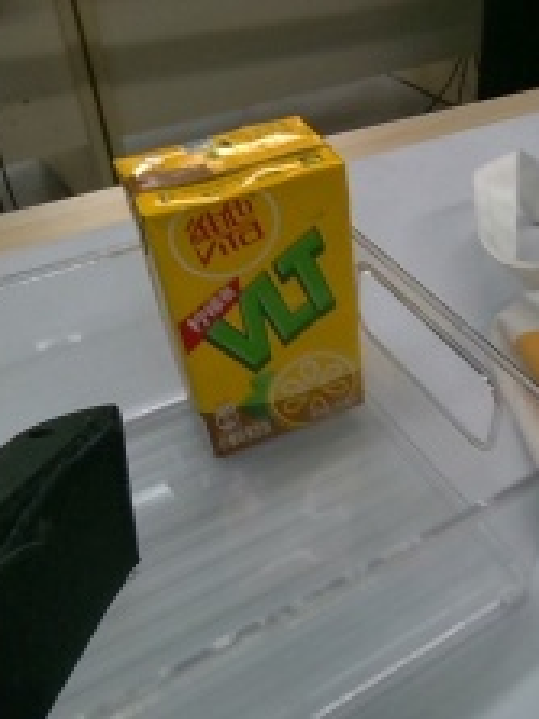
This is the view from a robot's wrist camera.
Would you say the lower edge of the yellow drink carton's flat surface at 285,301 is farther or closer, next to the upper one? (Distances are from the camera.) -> Farther.
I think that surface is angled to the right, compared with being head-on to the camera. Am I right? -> Yes.
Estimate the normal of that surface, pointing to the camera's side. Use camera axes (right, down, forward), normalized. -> x=0.34, y=0.60, z=-0.73
